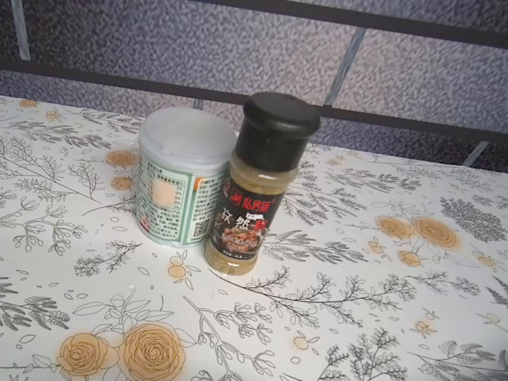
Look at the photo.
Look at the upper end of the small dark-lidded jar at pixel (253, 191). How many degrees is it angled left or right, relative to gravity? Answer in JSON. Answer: {"direction": "left", "degrees": 2}
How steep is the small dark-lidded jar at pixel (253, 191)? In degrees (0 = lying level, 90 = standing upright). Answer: 88 deg.
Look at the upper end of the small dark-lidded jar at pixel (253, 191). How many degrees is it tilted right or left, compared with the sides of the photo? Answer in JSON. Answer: {"direction": "right", "degrees": 19}
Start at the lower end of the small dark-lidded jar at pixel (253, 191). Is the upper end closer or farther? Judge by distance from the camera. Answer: Closer.
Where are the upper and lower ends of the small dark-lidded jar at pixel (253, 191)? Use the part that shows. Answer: (287, 94) and (225, 273)
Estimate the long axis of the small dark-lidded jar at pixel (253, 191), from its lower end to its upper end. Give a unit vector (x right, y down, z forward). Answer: (0.27, -0.82, -0.51)
